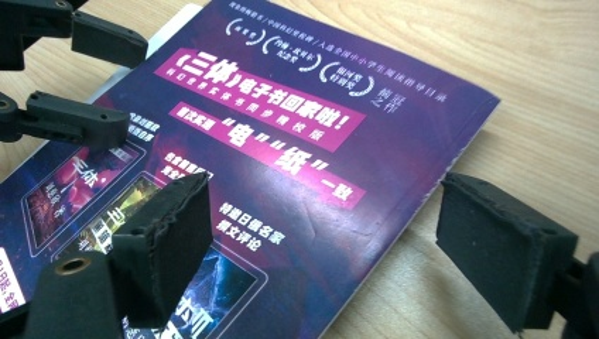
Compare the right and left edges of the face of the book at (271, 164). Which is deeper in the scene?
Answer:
the left edge
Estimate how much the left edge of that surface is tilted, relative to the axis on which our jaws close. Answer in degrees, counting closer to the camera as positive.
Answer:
-14
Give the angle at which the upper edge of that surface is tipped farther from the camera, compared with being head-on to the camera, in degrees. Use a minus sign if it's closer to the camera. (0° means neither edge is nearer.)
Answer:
29
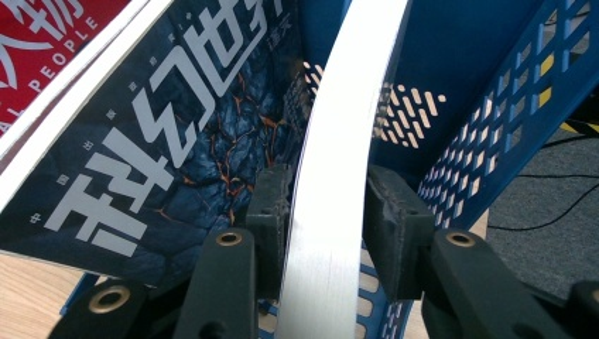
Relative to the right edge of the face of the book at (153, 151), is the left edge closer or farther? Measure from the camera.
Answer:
closer
